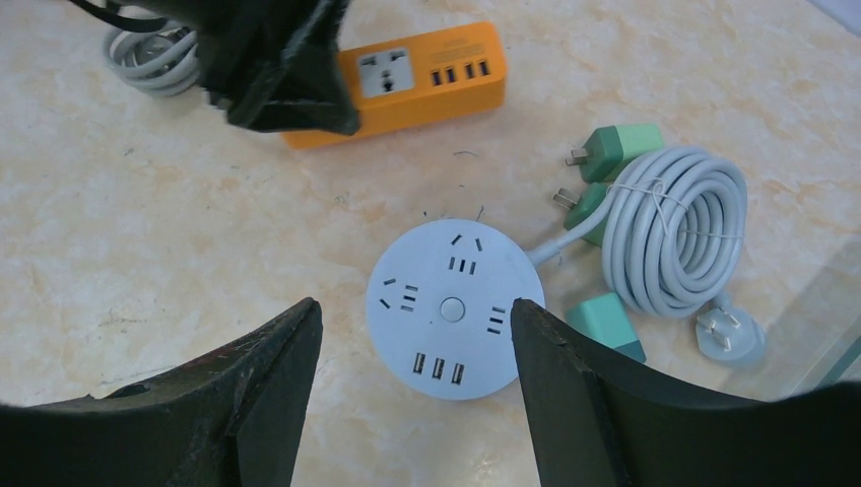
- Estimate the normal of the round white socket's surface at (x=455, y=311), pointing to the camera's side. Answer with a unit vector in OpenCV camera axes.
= x=-0.18, y=-0.02, z=-0.98
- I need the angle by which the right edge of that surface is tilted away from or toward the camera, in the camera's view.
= Toward the camera by 7°
